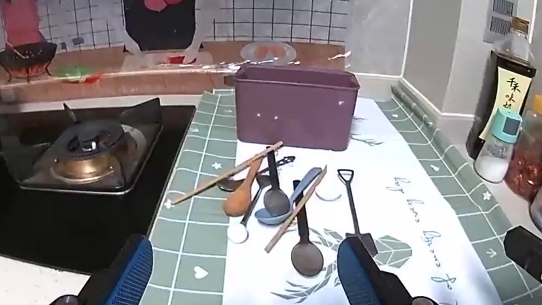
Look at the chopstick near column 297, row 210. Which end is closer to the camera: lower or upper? Lower
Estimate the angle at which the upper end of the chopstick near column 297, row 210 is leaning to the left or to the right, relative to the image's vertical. Right by 36 degrees
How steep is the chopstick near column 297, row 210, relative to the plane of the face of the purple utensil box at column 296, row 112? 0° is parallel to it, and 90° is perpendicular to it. 70 degrees
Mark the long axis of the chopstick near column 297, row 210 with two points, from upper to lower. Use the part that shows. column 326, row 167 and column 266, row 252
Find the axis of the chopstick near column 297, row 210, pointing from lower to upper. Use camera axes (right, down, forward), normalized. x=0.46, y=-0.44, z=0.77
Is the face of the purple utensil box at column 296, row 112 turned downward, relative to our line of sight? Yes
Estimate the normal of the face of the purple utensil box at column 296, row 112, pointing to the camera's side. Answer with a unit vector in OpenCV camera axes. x=-0.13, y=0.54, z=-0.83
